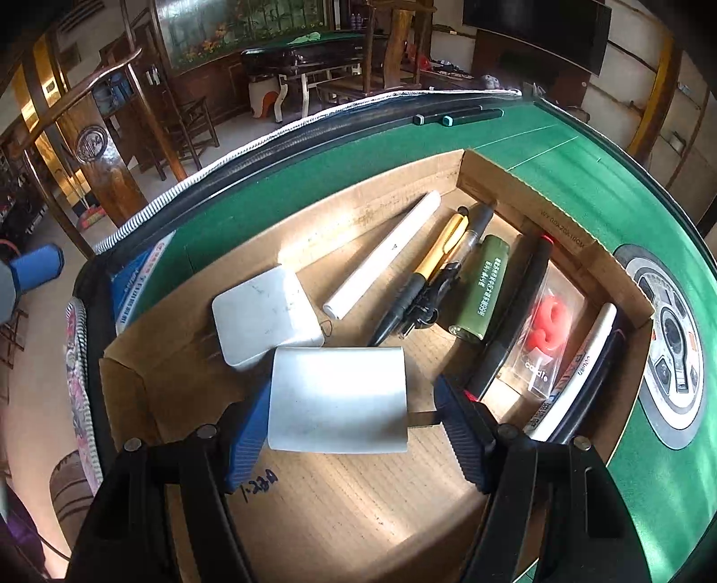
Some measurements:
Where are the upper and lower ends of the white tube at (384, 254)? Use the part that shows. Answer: (438, 192) and (329, 317)
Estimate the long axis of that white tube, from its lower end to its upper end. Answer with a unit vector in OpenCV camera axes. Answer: (0.60, -0.70, 0.40)
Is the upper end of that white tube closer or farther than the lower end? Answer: farther
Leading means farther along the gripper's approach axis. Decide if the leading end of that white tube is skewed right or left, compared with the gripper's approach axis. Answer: right
